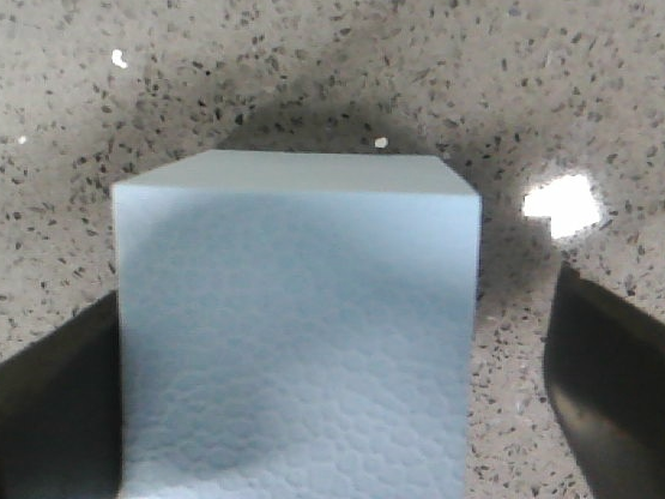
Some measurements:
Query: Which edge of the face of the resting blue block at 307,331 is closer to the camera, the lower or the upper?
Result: The upper edge.
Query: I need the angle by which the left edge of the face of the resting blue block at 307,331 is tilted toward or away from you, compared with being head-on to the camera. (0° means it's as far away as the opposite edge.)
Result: 7 deg away from me.
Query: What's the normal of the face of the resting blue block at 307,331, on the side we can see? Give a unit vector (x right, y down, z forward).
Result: (-0.07, 0.23, -0.97)
